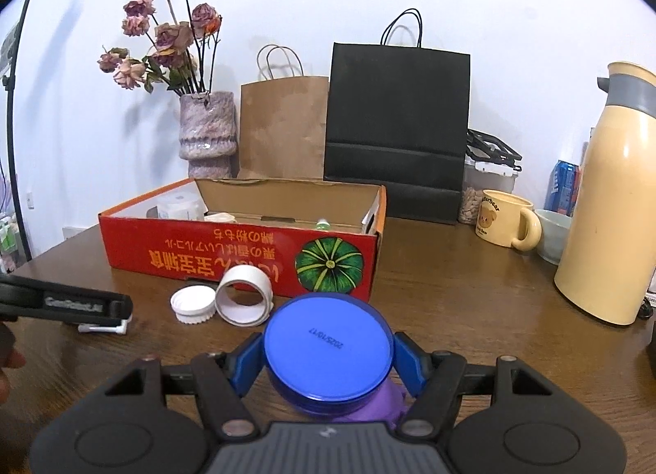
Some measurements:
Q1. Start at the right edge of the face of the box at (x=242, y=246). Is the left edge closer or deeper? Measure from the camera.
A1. deeper

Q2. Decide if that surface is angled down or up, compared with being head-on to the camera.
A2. down

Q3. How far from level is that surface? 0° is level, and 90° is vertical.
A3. 87°

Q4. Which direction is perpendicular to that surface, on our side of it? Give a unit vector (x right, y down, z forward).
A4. (-0.18, 0.39, -0.90)

